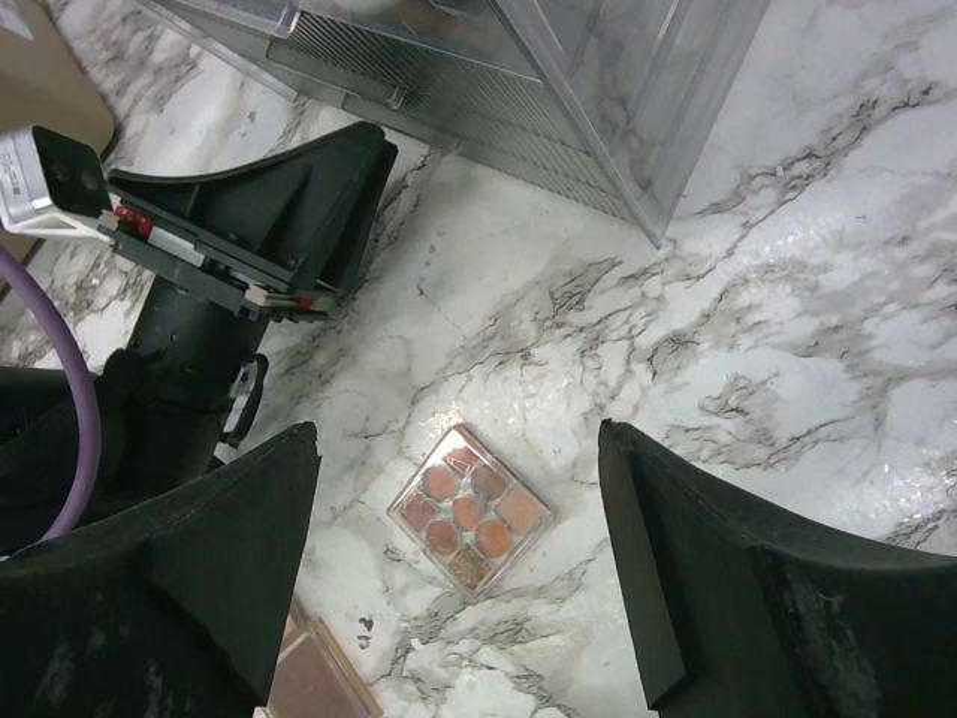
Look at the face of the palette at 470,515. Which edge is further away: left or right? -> left
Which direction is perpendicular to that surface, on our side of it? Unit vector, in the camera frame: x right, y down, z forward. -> [-0.39, -0.01, -0.92]
